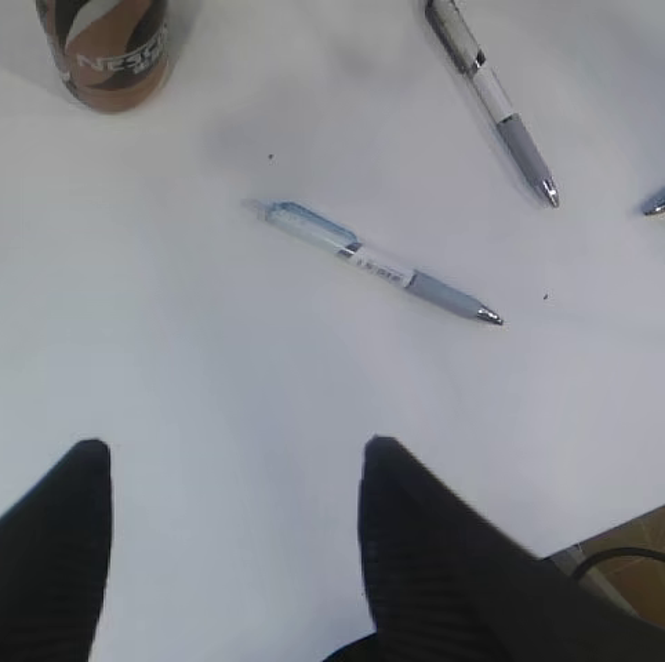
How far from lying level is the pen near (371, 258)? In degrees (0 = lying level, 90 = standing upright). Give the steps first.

Ends: right (502, 326); left (249, 195)
Axis, left to right (right, down, forward): (0.87, 0.45, 0.17)
Up: (0.24, -0.06, -0.97)
Result: 1°

